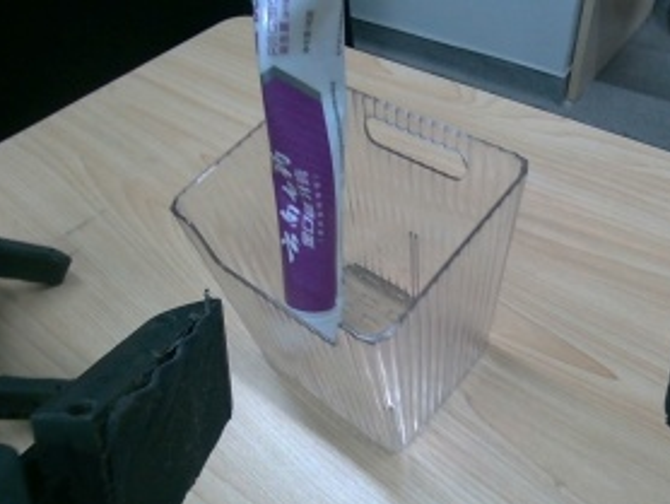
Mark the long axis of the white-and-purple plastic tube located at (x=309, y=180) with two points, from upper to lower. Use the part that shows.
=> (x=299, y=0) and (x=318, y=339)
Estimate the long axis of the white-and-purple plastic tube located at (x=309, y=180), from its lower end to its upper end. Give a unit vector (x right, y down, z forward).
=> (-0.03, -0.93, -0.36)
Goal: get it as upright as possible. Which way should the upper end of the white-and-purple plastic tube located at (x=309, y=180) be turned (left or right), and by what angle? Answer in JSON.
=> {"turn": "left", "degrees": 12}
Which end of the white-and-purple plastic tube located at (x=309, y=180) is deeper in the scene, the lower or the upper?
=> the lower end
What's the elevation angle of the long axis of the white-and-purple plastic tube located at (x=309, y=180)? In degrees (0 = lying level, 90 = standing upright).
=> 63 deg
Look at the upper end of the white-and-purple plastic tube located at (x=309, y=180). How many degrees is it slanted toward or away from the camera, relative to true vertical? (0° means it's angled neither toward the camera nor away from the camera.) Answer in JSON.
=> {"direction": "away", "degrees": 25}
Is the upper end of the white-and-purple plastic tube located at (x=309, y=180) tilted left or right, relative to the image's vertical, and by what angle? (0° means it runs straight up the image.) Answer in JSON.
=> {"direction": "left", "degrees": 3}
